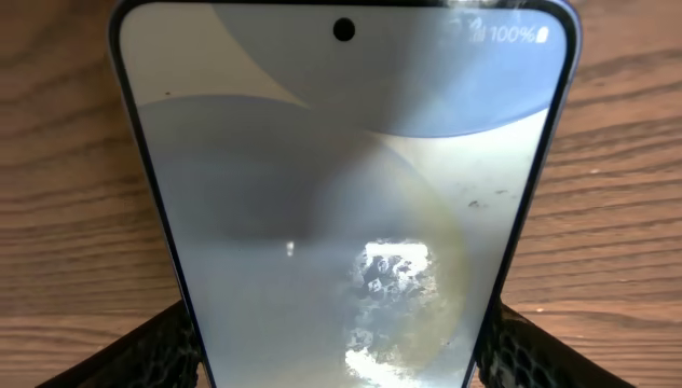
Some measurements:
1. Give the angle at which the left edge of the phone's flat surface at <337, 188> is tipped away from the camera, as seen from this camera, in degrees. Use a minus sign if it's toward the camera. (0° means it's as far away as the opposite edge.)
3
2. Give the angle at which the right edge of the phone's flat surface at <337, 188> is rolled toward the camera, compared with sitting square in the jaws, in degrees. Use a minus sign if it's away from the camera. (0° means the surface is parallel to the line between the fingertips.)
1
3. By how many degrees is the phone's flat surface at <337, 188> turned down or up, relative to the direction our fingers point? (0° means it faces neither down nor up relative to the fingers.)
2 deg down.
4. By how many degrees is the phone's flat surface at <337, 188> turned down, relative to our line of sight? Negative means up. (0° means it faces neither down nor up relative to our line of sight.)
27
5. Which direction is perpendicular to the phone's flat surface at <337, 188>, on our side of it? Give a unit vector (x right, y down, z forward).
[-0.03, 0.46, -0.89]
